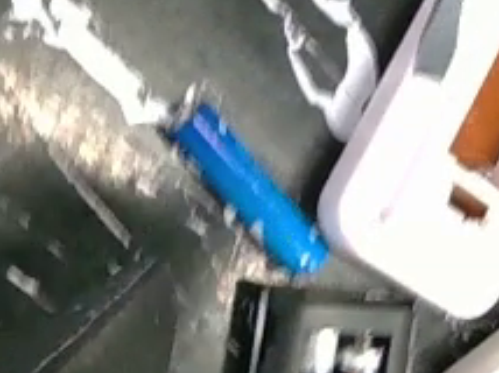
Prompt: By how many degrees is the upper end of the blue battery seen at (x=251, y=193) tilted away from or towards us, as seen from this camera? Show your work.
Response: Ends: upper (x=184, y=116); lower (x=317, y=270)
Axis, lower to upper (right, down, forward): x=-0.63, y=-0.73, z=-0.26
Result: towards by 16 deg

